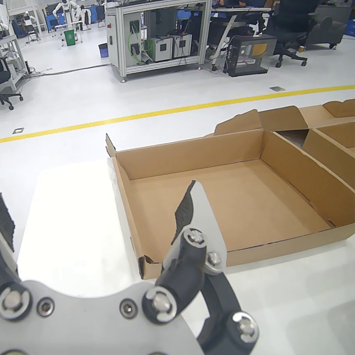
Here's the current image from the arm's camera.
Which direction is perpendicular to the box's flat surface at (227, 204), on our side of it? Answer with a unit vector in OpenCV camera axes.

[0.11, -0.74, -0.66]

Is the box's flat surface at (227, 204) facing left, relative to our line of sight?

No

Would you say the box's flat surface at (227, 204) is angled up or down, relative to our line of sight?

Up

